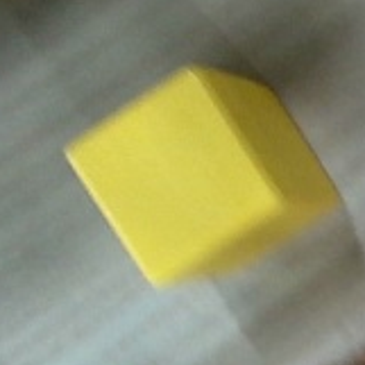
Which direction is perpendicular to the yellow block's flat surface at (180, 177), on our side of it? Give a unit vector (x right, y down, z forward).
(-0.52, -0.06, -0.85)

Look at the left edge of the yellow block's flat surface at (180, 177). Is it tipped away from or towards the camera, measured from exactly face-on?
away

